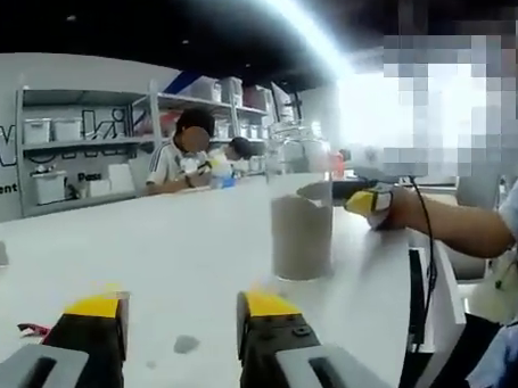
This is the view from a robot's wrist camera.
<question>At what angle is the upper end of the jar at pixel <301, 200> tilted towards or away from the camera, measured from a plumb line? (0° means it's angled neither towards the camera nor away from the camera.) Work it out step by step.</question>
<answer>Ends: upper <294, 120>; lower <299, 280>
Axis, lower to upper (right, down, forward): [-0.06, -0.99, -0.10]
Up: [-0.08, -0.99, -0.14]
Result: away by 2 degrees</answer>
